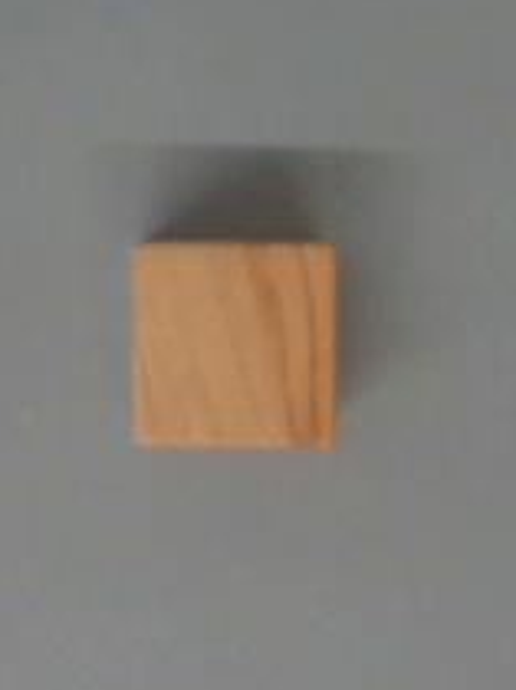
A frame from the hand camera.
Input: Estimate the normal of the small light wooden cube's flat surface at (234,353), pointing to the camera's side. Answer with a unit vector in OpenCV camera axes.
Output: (0.02, 0.04, -1.00)
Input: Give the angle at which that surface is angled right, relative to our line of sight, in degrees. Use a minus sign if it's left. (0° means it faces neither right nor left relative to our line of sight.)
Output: 0
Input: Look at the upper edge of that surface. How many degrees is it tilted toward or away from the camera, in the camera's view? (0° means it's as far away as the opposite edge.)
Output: Toward by 2°.
